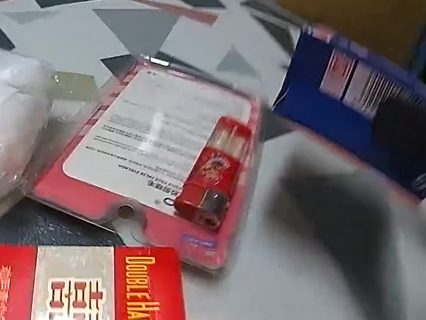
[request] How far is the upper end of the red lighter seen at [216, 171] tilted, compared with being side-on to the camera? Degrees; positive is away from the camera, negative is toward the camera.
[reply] 47
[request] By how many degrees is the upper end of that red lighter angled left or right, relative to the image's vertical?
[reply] 22 deg right
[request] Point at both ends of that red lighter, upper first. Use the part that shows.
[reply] [237, 120] and [195, 223]
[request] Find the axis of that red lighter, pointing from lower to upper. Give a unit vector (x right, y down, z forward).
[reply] [0.28, -0.62, 0.74]
